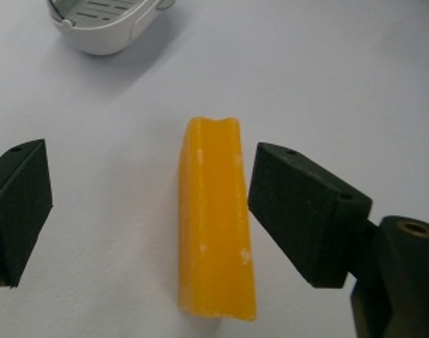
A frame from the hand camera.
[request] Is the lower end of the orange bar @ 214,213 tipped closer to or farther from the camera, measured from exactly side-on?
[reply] Closer to the camera.
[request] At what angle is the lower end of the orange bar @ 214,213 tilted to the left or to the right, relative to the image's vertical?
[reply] 4 degrees to the right.
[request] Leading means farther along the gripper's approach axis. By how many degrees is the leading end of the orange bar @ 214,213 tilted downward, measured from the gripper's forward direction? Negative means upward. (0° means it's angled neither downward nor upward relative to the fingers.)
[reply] -51
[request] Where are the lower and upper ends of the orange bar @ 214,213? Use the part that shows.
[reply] 220,318 and 207,116
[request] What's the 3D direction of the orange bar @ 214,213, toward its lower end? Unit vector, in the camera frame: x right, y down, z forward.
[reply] (0.06, 0.93, -0.36)
